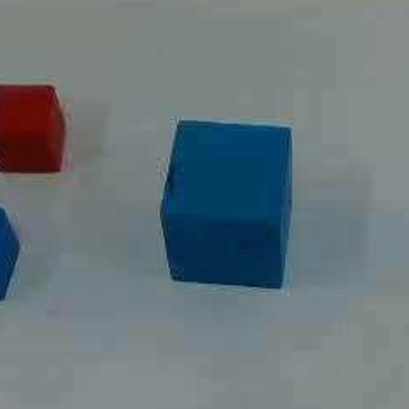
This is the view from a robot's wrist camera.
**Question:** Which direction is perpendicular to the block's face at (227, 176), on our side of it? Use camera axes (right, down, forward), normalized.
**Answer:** (-0.07, -0.67, -0.74)

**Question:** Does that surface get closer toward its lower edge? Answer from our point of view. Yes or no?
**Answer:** yes

